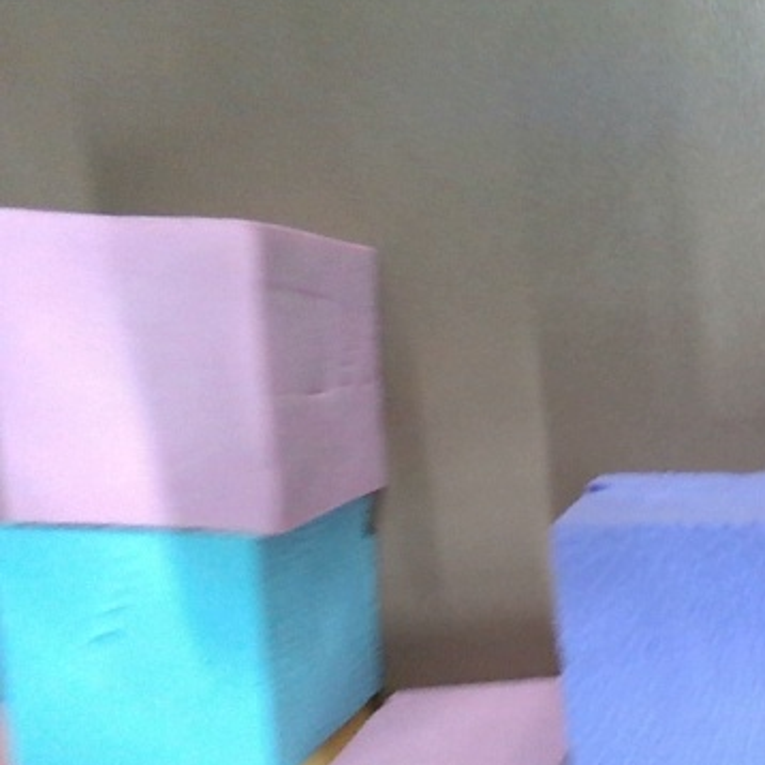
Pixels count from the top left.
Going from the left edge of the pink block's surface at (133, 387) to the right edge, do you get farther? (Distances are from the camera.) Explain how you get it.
Normal (right, down, forward): x=-0.35, y=0.06, z=-0.94
Result: no
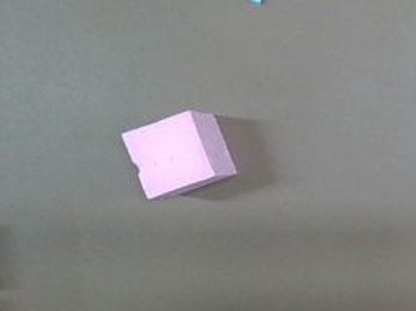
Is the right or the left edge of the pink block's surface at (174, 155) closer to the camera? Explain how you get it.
Normal (right, down, forward): x=-0.37, y=0.01, z=-0.93
Result: right
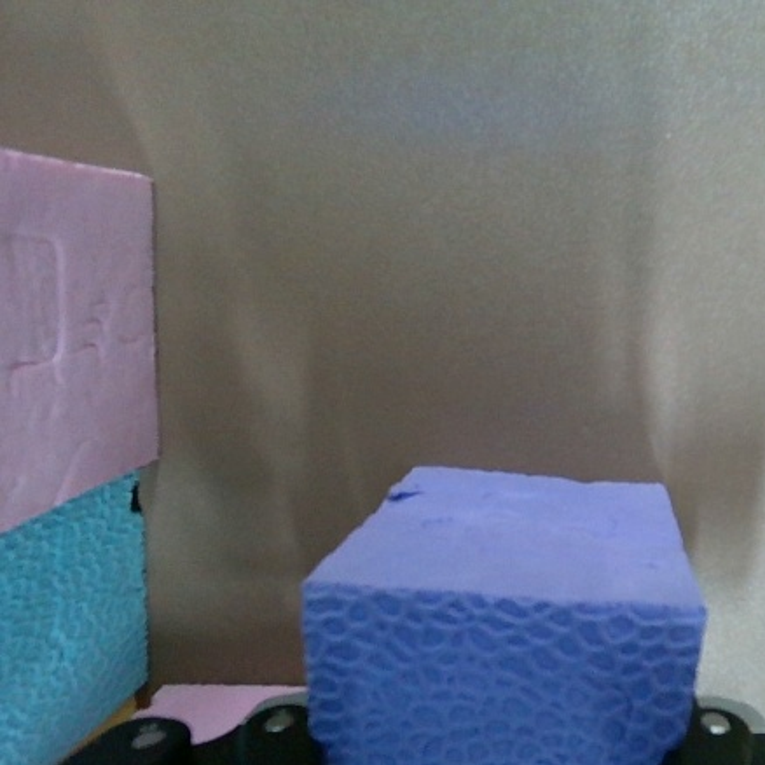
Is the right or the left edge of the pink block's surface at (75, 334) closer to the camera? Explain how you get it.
Normal (right, down, forward): x=0.95, y=0.12, z=-0.27
Result: left
